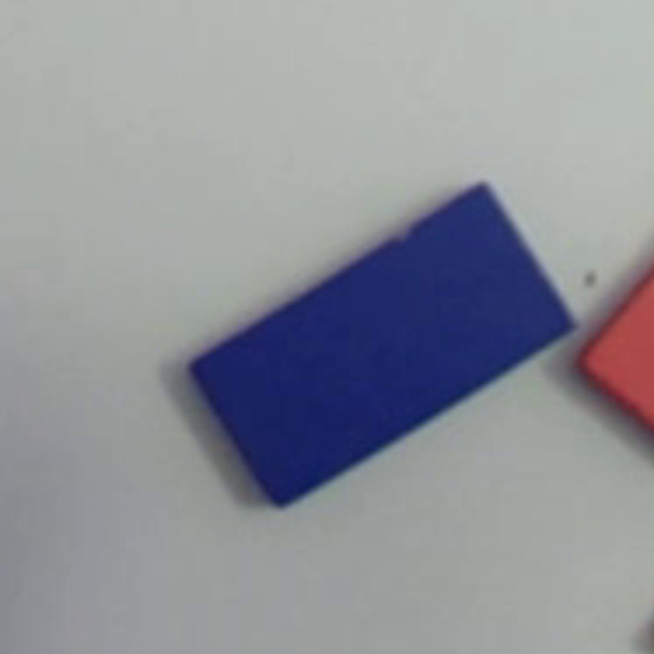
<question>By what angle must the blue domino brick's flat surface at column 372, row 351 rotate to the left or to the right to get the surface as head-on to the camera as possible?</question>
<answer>0°</answer>
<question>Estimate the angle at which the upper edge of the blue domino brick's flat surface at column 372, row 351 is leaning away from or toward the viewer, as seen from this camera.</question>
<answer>5° toward</answer>
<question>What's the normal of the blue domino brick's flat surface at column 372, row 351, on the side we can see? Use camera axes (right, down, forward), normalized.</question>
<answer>x=-0.04, y=0.07, z=-1.00</answer>
